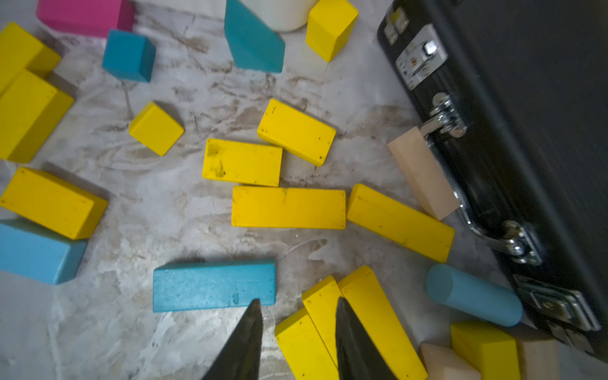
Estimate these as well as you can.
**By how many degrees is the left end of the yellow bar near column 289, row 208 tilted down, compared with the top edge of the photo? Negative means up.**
-3

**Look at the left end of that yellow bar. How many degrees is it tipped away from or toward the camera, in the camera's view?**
toward by 3°

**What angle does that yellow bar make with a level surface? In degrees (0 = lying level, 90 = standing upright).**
0°

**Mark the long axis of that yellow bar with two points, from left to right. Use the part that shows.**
column 232, row 205 and column 345, row 211

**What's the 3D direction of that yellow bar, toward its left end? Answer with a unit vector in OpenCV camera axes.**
x=-0.99, y=-0.06, z=-0.11

